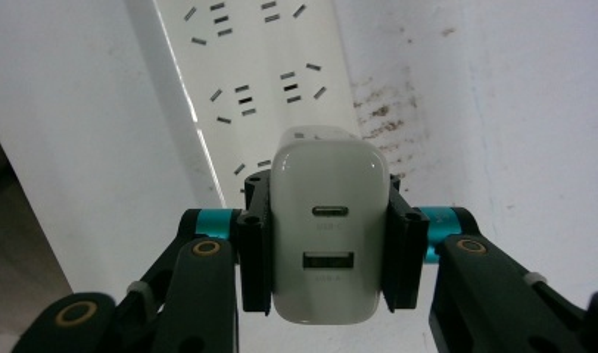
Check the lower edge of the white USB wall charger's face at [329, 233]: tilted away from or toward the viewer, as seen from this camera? Away from the viewer
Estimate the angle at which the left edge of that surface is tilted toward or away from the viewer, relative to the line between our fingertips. 1 degree away from the viewer
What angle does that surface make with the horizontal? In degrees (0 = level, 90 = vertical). 1 degree
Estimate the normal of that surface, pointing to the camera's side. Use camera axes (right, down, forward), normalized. (0.03, 0.23, -0.97)
